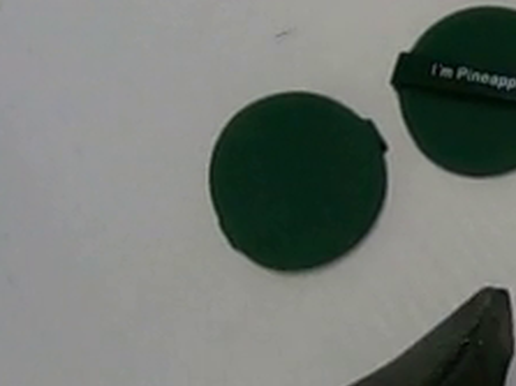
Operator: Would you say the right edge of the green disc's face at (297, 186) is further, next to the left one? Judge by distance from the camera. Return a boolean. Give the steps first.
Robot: Normal (right, down, forward): [-0.47, -0.19, -0.86]
Result: false
